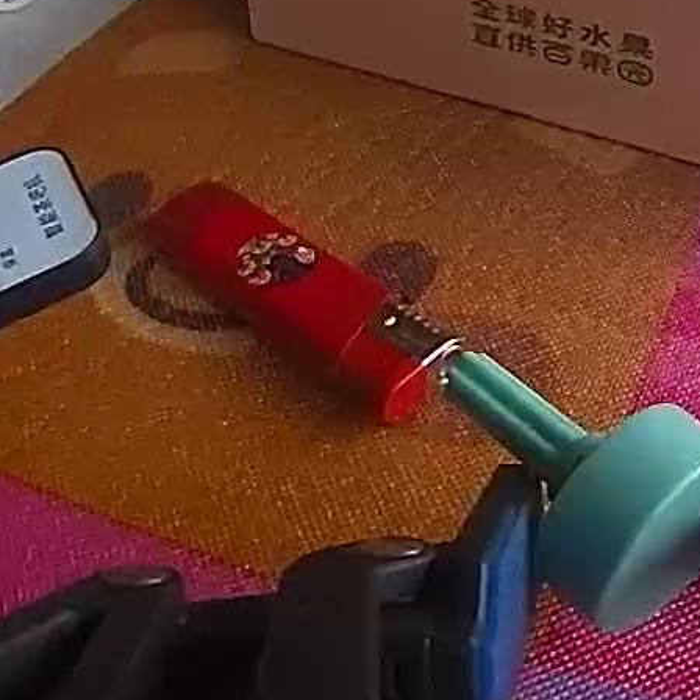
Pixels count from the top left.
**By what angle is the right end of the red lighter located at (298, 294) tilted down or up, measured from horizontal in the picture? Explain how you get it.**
Ends: right (431, 390); left (166, 196)
Result: Down by 36°

